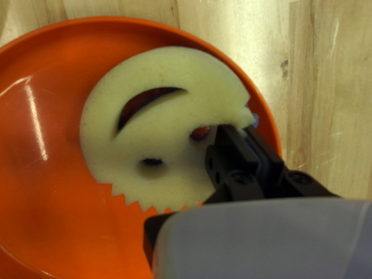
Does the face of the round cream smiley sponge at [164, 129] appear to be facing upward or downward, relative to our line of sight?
down
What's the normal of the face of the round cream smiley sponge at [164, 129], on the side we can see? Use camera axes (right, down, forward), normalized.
[0.05, 0.45, -0.89]
